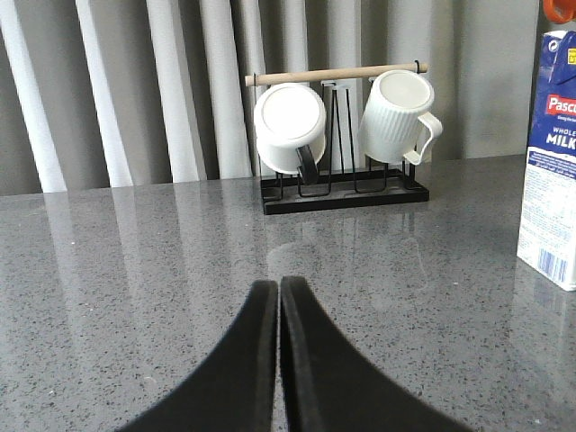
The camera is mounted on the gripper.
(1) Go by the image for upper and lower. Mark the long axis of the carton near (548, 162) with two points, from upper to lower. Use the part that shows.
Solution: (554, 31) and (541, 287)
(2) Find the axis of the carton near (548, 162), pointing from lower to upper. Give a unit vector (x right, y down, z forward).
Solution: x=-0.04, y=-0.98, z=-0.20
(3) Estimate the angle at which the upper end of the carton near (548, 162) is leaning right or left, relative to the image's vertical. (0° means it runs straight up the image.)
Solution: right by 3 deg
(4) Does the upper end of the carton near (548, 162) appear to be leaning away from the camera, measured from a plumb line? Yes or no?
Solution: yes
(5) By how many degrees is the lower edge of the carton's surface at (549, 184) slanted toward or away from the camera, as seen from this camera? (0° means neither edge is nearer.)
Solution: away from the camera by 4 deg
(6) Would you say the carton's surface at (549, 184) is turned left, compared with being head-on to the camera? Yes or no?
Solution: yes
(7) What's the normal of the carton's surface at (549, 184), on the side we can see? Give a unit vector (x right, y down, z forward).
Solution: x=-0.99, y=0.06, z=-0.08
